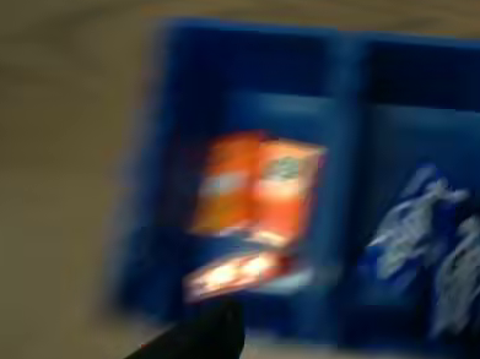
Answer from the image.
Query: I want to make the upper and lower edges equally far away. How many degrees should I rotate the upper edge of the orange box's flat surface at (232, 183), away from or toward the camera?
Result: Turn it 16° toward the camera.
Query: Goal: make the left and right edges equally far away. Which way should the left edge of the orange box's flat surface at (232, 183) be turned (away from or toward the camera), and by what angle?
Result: Turn it 29° toward the camera.
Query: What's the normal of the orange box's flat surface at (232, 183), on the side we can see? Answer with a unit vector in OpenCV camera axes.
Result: x=-0.46, y=-0.24, z=-0.85
